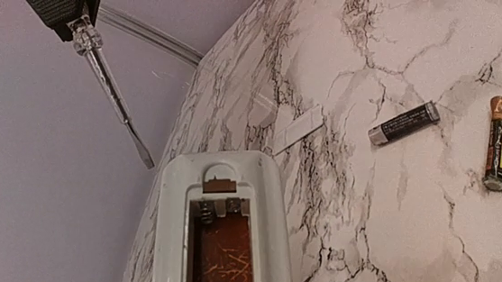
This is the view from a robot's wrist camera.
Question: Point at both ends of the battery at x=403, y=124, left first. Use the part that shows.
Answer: x=370, y=140 and x=436, y=109

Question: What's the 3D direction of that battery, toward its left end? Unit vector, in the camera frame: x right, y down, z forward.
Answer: [-0.60, 0.43, 0.68]

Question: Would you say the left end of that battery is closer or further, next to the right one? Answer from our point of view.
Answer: Further

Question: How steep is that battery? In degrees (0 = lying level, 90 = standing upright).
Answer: 1°

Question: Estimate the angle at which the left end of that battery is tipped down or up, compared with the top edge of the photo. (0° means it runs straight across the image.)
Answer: 25° down

